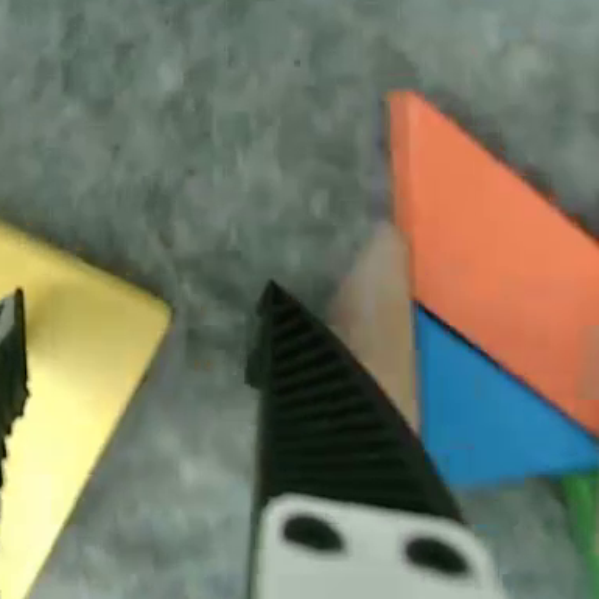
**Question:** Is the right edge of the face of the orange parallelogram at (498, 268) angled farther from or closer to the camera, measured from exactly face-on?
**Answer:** Farther.

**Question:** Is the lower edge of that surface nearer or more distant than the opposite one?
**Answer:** More distant.

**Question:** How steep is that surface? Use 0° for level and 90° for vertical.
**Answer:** 3 deg.

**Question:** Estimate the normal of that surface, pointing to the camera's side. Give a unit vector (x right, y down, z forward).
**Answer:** (0.21, 0.33, -0.92)

